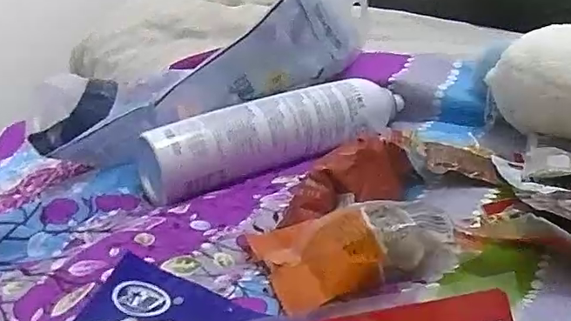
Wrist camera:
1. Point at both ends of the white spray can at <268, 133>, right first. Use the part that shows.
<400, 98> and <140, 179>
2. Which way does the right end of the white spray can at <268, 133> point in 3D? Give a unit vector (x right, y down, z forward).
(0.84, -0.27, 0.48)
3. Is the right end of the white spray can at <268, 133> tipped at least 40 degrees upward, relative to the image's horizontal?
no
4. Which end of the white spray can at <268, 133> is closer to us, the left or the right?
the left end
